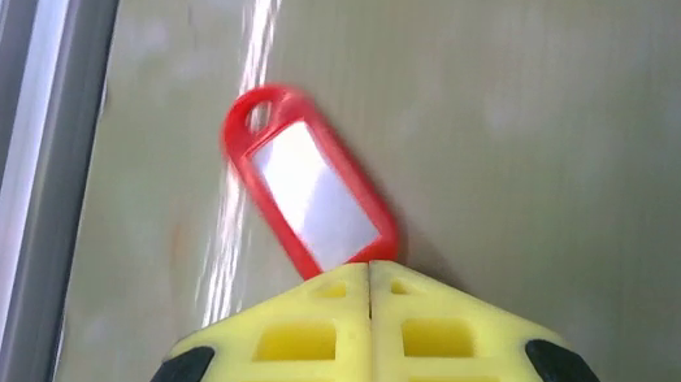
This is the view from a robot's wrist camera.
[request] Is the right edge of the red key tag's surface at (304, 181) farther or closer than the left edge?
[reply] closer
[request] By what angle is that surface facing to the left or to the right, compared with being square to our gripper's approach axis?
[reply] left by 10 degrees
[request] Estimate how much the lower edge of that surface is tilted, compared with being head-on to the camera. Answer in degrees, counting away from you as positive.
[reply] 4
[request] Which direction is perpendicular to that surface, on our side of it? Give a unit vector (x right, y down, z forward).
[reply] (-0.20, 0.09, -0.98)
